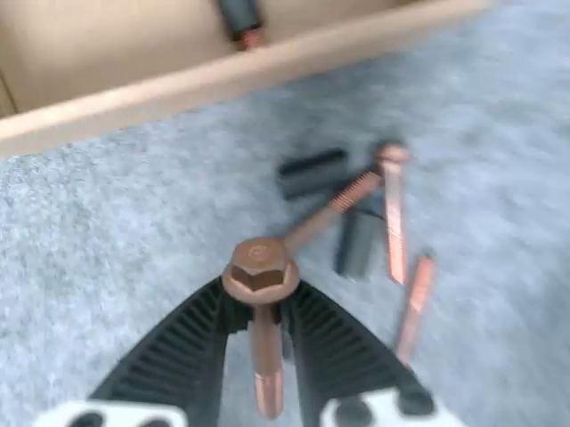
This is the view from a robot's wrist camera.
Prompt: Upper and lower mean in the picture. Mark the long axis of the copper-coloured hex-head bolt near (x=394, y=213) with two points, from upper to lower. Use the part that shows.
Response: (x=389, y=142) and (x=398, y=284)

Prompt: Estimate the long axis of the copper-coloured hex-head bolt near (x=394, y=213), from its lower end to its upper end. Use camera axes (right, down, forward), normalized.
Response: x=-0.14, y=-0.94, z=-0.31

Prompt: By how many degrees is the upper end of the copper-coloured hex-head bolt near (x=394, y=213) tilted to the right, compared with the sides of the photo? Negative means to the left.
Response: -3

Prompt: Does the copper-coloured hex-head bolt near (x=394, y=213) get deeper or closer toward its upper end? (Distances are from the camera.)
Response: Closer.

